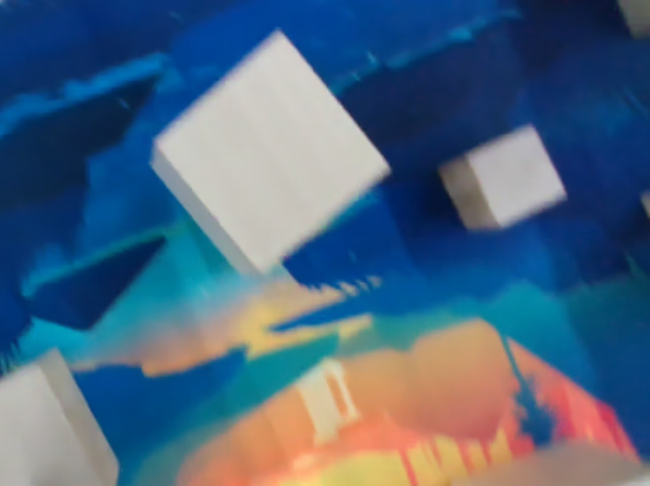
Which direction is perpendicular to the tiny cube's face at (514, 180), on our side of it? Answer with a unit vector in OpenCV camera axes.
x=0.23, y=-0.05, z=-0.97
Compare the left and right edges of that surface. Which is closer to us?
Left
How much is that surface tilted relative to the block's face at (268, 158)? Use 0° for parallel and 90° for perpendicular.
0 degrees
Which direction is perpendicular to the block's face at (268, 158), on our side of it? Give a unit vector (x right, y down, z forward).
x=0.22, y=-0.04, z=-0.97
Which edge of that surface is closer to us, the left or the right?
Left
